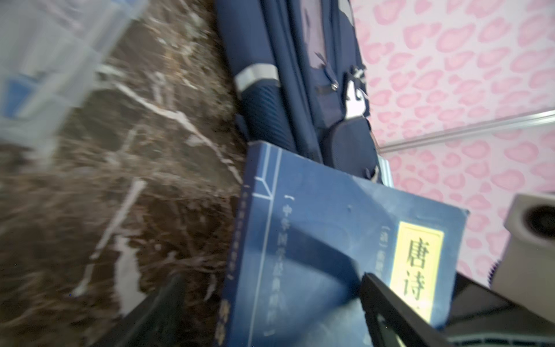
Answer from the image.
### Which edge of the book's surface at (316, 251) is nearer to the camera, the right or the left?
Left.

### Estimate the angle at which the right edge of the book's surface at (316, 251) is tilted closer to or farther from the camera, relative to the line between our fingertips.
21 degrees farther.

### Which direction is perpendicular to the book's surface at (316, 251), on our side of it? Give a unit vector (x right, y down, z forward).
[0.40, 0.05, -0.92]

